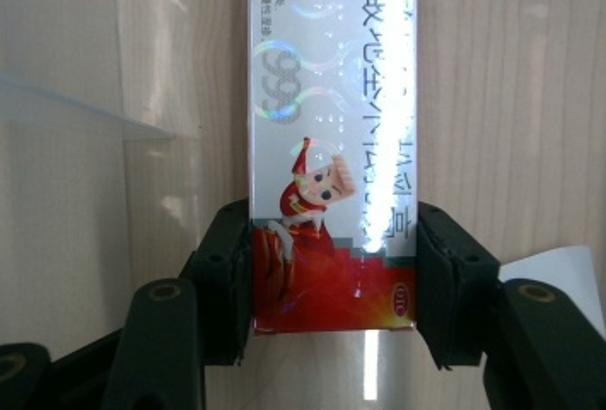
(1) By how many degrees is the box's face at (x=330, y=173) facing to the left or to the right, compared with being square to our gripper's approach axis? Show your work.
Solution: Normal (right, down, forward): x=0.01, y=0.05, z=-1.00
Fingers: x=-0.02, y=-0.31, z=0.95
Result: to the left by 1 degree
